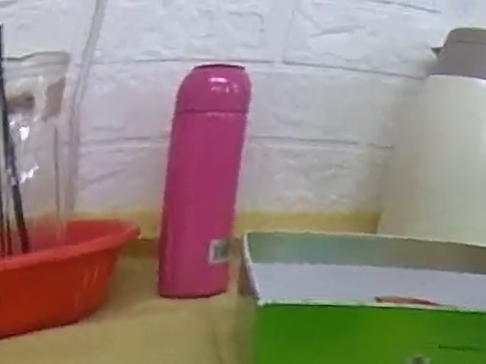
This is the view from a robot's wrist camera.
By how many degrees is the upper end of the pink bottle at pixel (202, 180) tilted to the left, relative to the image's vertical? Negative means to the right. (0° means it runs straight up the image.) -7
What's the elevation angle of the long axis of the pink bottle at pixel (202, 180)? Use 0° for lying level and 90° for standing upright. 86 deg.
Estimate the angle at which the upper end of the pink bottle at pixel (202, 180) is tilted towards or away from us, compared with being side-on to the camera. Towards us by 1 deg.
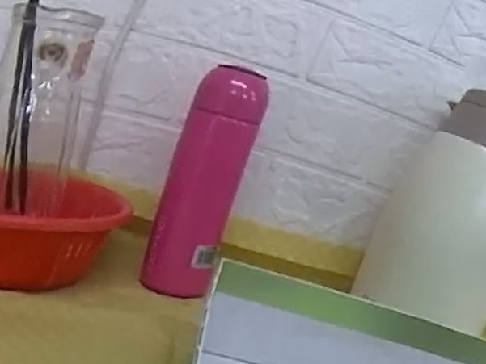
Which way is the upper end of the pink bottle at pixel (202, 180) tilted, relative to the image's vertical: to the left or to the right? To the right.
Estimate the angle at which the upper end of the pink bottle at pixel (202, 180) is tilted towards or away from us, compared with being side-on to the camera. Towards us by 5 deg.
